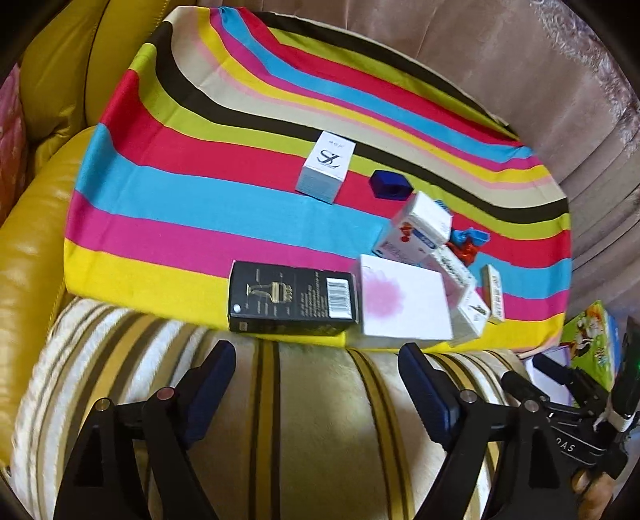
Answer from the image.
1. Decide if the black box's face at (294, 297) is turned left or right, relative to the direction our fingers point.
Right
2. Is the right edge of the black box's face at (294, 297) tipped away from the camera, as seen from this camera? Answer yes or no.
Yes
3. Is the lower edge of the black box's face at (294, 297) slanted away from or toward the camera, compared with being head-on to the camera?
Toward
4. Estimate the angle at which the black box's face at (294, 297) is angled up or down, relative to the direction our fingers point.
40° up
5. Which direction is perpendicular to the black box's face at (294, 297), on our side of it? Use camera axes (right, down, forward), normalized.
x=0.30, y=-0.46, z=-0.83
